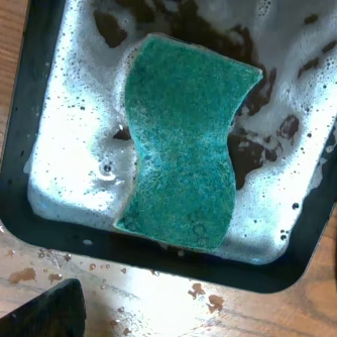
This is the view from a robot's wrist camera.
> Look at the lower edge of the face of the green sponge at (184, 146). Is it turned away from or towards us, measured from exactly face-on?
Away from us.
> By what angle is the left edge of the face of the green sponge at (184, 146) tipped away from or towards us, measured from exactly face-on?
2 deg towards us.
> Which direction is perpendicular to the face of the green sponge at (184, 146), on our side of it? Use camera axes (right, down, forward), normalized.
[-0.01, 0.21, -0.98]
